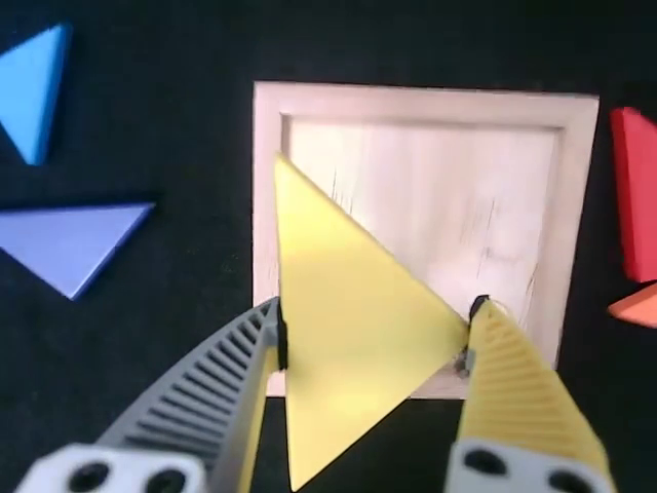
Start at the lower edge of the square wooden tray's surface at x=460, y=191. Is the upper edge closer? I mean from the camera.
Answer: yes
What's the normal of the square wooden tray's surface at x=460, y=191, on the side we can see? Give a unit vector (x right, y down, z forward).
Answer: x=0.03, y=0.27, z=-0.96
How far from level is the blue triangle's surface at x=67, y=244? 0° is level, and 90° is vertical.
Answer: 1°
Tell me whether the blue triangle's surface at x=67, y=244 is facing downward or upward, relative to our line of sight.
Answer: down
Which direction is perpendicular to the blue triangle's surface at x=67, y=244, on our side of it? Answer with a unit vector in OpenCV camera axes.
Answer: x=0.06, y=0.26, z=-0.96
